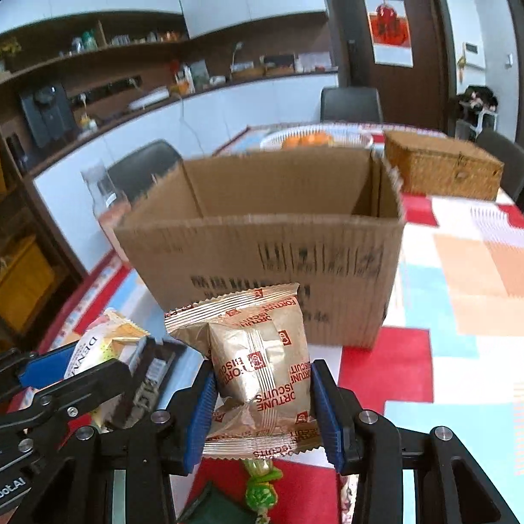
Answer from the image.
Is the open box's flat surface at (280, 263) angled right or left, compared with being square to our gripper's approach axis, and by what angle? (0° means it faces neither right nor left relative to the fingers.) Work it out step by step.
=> Normal (right, down, forward): [-0.25, 0.69, -0.68]
Fingers: [0.00, -0.13, 0.99]
Result: 18° left
